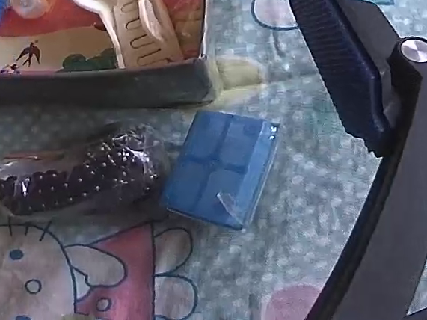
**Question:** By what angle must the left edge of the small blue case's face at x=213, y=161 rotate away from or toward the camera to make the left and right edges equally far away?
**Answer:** Turn it 22° toward the camera.

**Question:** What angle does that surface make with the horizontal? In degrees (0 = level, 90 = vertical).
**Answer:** 14°.

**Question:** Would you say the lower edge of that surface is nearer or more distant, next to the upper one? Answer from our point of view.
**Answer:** Nearer.

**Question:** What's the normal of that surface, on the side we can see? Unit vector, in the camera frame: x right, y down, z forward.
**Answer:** [-0.36, -0.22, -0.91]

